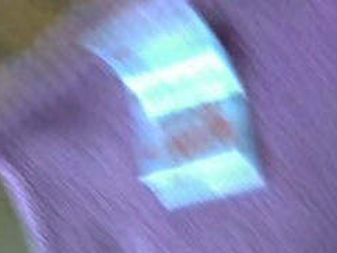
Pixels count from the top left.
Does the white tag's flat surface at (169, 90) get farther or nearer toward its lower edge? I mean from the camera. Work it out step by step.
Normal (right, down, forward): (-0.54, -0.14, -0.83)
Result: Nearer
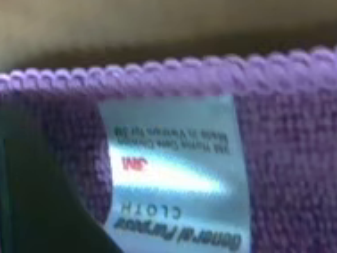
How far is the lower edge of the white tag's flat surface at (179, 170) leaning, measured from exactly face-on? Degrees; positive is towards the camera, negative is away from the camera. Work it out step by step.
Normal (right, down, forward): (-0.08, 0.08, -0.99)
Result: -8
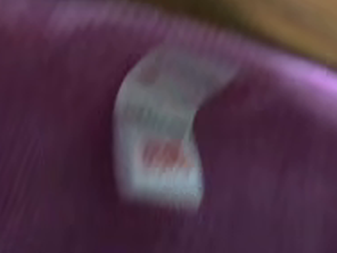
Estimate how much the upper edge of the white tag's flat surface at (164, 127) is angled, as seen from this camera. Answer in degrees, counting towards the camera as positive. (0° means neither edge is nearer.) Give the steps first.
Normal (right, down, forward): (0.54, 0.01, -0.84)
Result: 1
